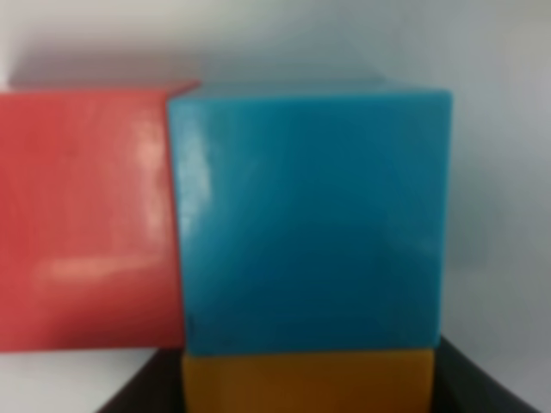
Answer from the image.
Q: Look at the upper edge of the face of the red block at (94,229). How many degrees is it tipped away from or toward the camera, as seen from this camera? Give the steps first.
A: Normal (right, down, forward): (-0.01, 0.26, -0.97)
Result: 18 degrees toward the camera
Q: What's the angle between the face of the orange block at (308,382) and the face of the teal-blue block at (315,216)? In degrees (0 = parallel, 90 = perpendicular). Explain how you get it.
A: Normal (right, down, forward): (0.01, 0.28, -0.96)
Other normal: (0.01, 0.27, -0.96)
Result: 1 degree
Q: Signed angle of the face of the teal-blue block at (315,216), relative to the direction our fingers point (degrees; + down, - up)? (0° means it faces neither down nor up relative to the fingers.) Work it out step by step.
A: Normal (right, down, forward): (0.01, 0.27, -0.96)
Fingers: (-0.01, -0.38, 0.93)
Result: -7
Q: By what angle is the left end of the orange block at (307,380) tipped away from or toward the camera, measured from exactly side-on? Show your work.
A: Ends: left (182,384); right (436,376)
Axis, right to left (right, down, forward): (-1.00, 0.03, 0.00)
Result: 3 degrees toward the camera
